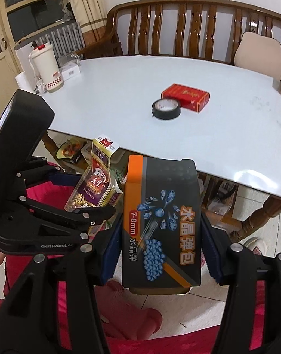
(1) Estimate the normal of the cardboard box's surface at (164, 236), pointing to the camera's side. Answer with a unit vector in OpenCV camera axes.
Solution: (-0.01, -0.34, -0.94)
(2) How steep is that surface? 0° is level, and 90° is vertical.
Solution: 16°
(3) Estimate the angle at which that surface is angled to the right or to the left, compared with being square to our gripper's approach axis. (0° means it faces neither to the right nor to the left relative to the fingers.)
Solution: to the right by 7°
